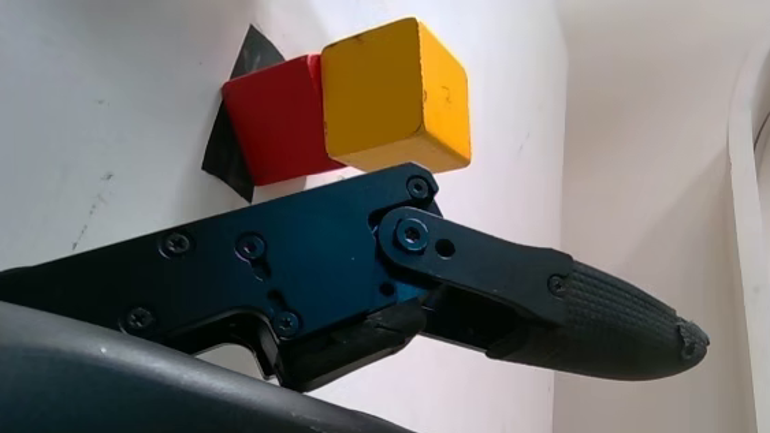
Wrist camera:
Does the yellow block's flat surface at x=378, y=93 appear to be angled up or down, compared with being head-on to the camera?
up
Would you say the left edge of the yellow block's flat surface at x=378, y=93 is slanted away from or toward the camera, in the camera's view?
away
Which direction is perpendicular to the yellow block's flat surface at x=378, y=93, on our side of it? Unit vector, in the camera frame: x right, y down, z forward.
(-0.54, -0.10, -0.83)
